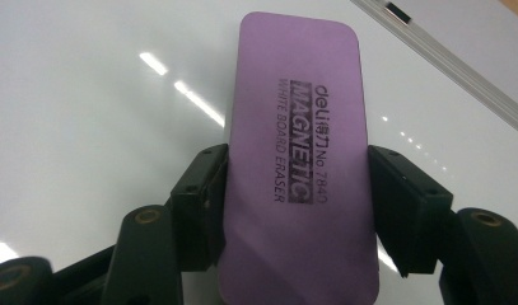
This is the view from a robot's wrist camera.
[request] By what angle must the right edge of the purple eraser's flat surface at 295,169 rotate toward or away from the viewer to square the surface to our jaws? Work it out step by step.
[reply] Normal (right, down, forward): (0.04, -0.25, -0.97)
Line between the fingertips: (1.00, 0.01, -0.03)
Result: turn it toward the viewer by 4°
